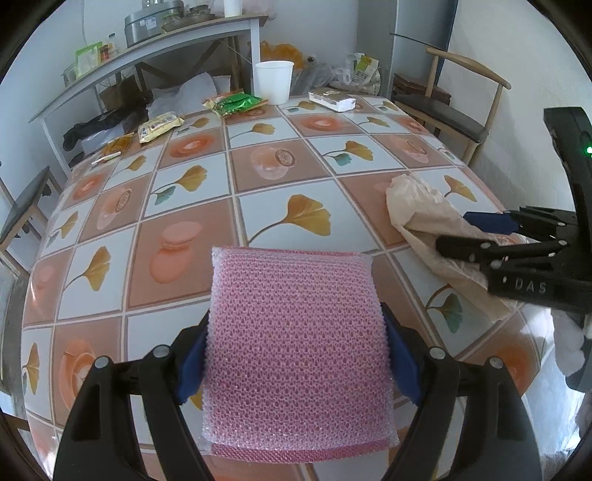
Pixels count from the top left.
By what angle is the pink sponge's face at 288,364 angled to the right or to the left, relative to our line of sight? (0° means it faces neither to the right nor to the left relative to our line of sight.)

4 deg right

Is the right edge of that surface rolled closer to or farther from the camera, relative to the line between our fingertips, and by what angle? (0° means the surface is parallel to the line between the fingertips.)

5 deg farther

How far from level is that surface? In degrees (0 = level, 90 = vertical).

6 deg

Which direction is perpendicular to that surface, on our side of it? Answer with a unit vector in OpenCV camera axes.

(0.10, -0.61, -0.79)

